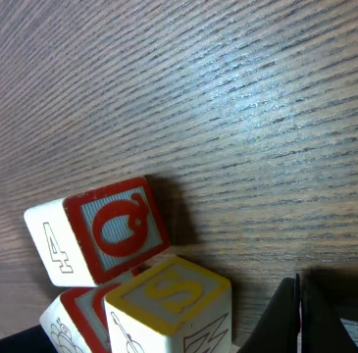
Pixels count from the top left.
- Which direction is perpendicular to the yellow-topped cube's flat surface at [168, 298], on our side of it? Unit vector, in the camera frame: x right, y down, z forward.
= [-0.02, -0.92, -0.39]
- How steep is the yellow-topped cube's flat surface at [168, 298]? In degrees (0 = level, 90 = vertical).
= 89 degrees.
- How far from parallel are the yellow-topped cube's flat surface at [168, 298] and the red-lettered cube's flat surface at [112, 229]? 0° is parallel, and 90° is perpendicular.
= 64 degrees.
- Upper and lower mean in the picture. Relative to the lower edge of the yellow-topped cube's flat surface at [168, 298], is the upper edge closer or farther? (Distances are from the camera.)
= Farther.
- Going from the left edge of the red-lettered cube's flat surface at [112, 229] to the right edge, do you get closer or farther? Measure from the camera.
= Farther.
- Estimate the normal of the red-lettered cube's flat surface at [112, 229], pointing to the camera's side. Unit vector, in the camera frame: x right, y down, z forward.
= [0.60, -0.16, -0.78]
